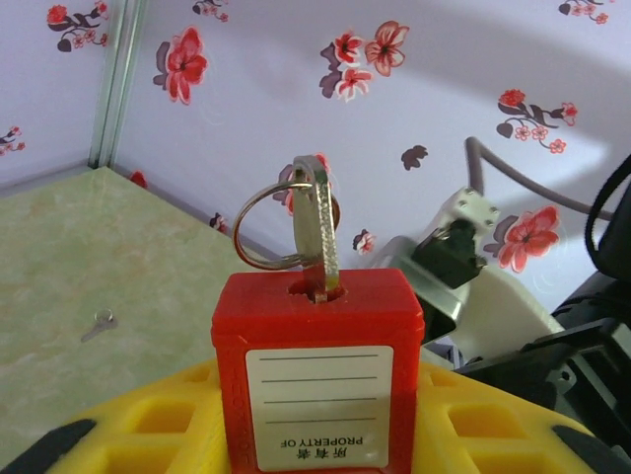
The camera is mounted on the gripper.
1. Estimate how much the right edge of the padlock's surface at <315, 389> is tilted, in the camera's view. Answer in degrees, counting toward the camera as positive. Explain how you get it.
Normal (right, down, forward): [0.02, 0.28, -0.96]
Result: -1
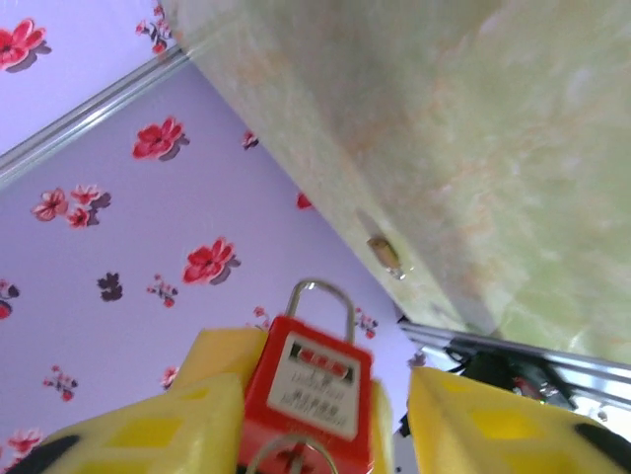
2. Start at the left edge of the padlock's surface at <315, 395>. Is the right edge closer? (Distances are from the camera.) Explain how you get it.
Normal (right, down, forward): [0.39, -0.79, -0.48]
Result: no
